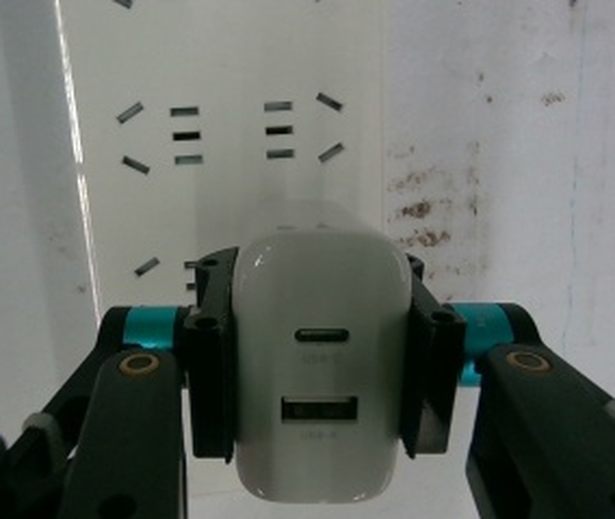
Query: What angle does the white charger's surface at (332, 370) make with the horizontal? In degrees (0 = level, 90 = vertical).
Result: 4°
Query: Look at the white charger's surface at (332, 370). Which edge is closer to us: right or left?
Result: Left
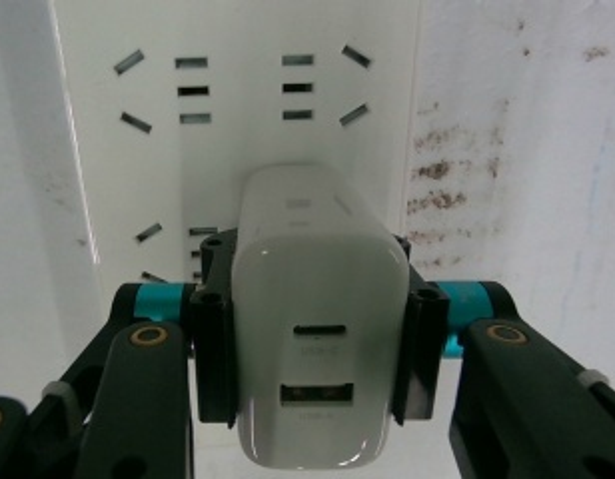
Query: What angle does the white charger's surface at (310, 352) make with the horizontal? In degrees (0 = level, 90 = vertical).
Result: 4°
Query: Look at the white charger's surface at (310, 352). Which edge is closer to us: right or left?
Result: Left
